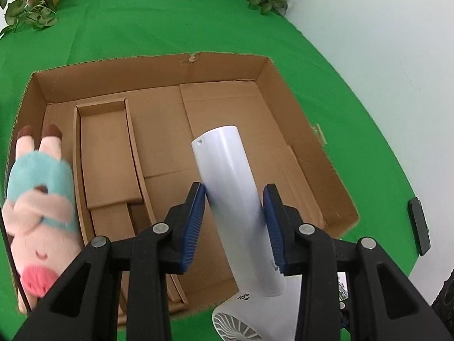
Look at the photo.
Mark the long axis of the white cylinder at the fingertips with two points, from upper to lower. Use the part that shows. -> (214, 129) and (264, 298)
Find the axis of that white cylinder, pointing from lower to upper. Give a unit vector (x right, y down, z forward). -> [-0.27, -0.96, 0.09]
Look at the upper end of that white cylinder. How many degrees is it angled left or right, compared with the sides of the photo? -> Left by 16°
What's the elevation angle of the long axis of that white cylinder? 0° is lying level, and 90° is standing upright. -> 13°
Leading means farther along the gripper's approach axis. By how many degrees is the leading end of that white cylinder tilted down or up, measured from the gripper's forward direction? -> Up by 59°
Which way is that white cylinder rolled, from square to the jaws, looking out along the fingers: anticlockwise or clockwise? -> Anticlockwise
